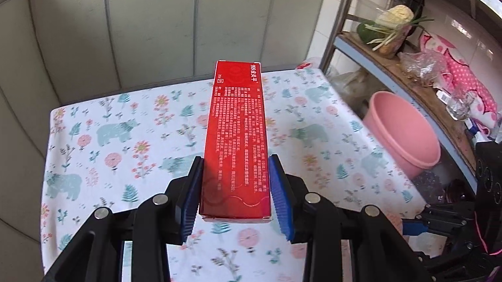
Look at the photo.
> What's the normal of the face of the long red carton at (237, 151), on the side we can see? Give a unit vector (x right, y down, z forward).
(0.10, -0.52, -0.85)
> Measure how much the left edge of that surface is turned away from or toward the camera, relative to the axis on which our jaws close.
toward the camera by 2°
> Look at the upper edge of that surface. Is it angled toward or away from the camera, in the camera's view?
away from the camera
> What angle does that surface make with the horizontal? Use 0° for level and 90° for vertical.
9°
